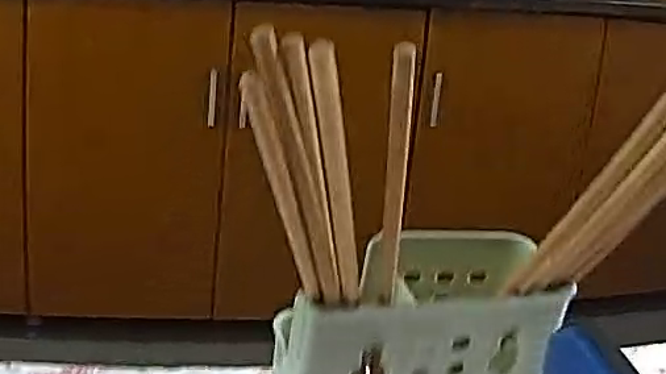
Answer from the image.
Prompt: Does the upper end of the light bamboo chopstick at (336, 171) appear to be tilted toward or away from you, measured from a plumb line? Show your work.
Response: Ends: upper (321, 39); lower (350, 302)
Axis, lower to upper (right, down, forward): x=-0.09, y=-0.70, z=-0.71
Up: x=0.12, y=-0.93, z=-0.35
Result: toward

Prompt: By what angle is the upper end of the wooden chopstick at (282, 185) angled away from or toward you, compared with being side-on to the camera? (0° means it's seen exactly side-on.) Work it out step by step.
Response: Ends: upper (248, 70); lower (314, 301)
Axis, lower to upper (right, down, forward): x=-0.16, y=-0.70, z=-0.70
Result: 44° toward

